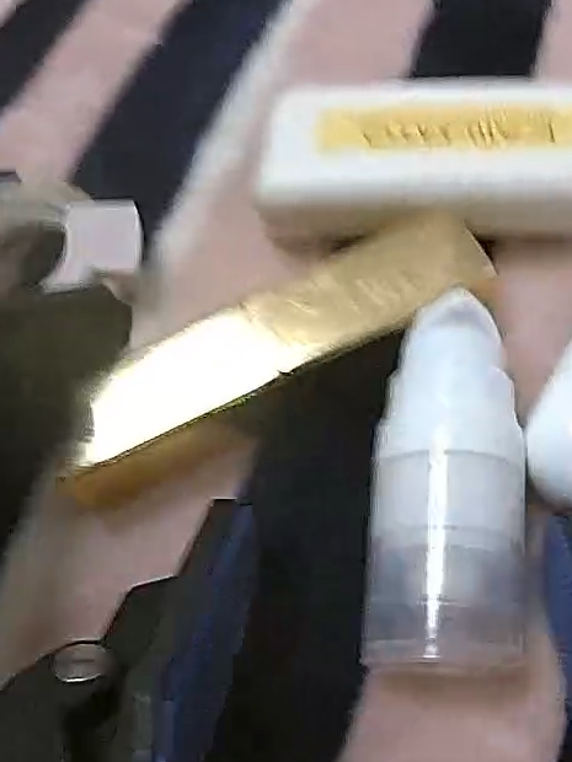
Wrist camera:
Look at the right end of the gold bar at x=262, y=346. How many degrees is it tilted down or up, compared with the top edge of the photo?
Up by 30°.
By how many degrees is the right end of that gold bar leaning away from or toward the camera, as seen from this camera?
Away by 2°.
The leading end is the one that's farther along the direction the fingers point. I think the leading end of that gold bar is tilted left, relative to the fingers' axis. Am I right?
Nope.
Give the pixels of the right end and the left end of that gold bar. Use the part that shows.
x=469, y=226 and x=57, y=468
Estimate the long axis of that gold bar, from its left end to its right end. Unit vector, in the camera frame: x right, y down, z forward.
[0.86, -0.51, 0.04]
